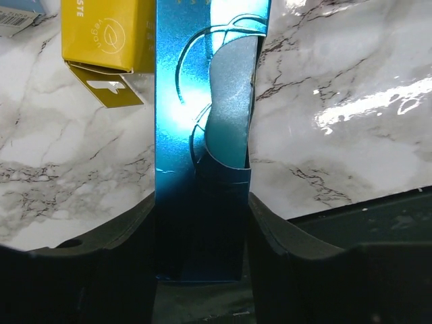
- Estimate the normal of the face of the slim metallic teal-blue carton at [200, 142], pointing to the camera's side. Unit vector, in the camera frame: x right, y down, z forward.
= (0.02, 0.20, -0.98)
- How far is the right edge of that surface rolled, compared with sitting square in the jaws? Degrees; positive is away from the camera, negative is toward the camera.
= 2
